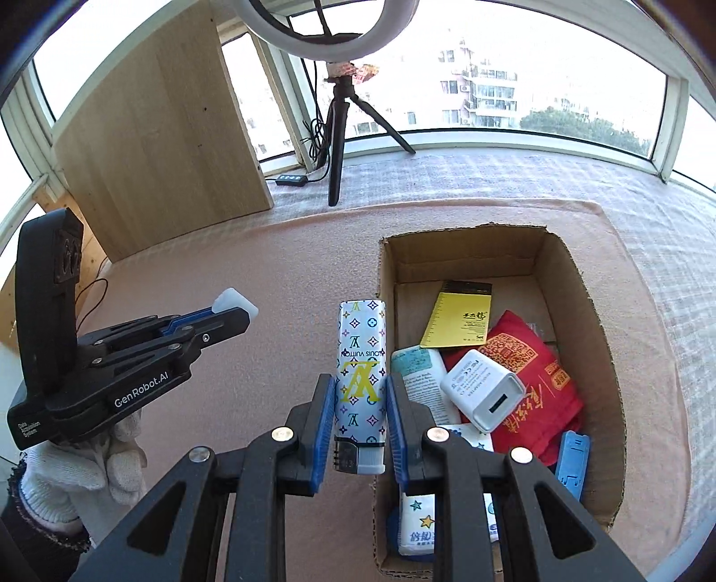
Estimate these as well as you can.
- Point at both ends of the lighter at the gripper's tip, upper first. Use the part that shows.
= <364, 299> and <357, 473>
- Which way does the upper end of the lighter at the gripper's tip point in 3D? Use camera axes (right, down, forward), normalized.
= x=0.04, y=-0.88, z=0.48
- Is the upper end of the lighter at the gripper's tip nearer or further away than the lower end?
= Further away.
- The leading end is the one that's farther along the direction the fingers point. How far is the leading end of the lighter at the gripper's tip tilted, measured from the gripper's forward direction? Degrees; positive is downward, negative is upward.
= -51
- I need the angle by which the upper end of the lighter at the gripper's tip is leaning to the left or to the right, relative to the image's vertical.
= Right by 2°.
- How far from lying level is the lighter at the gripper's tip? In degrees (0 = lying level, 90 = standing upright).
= 8°.
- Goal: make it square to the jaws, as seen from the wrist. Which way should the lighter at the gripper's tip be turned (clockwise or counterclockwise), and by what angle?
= Turn it CCW by 3°.
